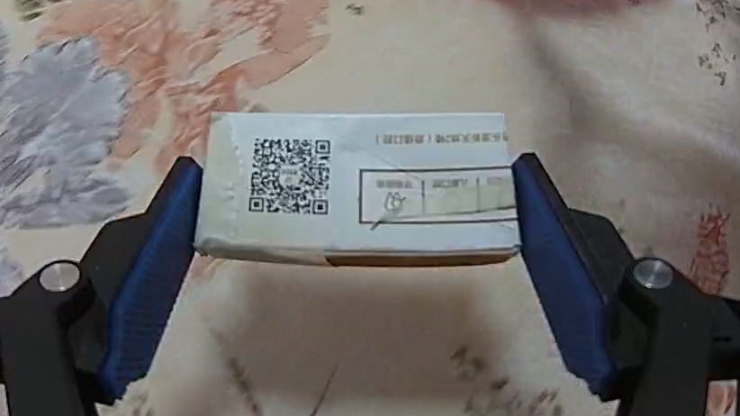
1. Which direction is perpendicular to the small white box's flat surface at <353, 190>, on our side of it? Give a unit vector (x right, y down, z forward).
(0.00, -0.25, -0.97)
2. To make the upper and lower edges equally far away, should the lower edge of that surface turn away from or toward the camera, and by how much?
turn it 17 degrees away from the camera
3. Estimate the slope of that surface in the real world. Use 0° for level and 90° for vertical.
8 degrees
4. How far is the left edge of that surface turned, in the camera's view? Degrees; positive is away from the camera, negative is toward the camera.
2
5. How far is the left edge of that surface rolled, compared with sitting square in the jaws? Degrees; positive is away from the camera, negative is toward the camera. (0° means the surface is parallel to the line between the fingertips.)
2
